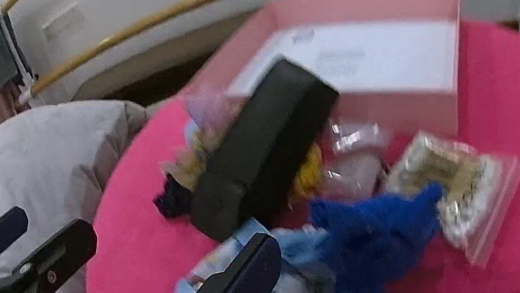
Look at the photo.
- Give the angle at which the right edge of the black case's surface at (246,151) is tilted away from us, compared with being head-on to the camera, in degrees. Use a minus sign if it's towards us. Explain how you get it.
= Normal (right, down, forward): x=-0.62, y=-0.23, z=-0.75
Result: -42
